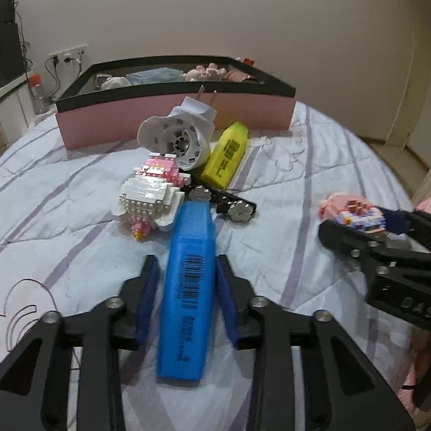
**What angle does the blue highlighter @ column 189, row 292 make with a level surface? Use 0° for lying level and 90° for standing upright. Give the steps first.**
Ends: lower column 180, row 382; upper column 196, row 200
Axis, upper to lower (right, down, forward): x=0.00, y=0.82, z=-0.58
Up: x=0.12, y=-0.65, z=-0.75
Result: 6°

